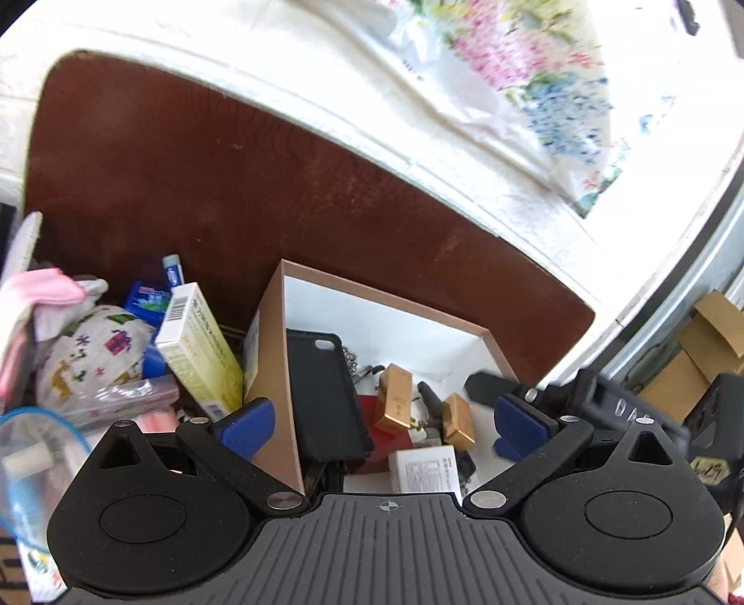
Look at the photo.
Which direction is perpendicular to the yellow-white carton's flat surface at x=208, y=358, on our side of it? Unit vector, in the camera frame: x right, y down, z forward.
x=0.98, y=-0.17, z=0.06

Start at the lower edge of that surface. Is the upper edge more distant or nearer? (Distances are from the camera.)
more distant

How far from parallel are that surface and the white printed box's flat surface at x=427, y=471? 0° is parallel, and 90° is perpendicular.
65 deg

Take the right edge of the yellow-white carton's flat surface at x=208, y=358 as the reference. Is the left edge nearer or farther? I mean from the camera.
nearer

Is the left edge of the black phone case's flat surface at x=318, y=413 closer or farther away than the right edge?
closer

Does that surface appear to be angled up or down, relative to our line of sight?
up

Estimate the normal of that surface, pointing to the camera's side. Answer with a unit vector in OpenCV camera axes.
x=0.51, y=-0.69, z=-0.51

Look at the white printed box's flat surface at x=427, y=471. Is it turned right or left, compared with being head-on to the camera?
right

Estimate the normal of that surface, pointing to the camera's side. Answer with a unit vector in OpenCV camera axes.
x=0.38, y=-0.51, z=-0.77

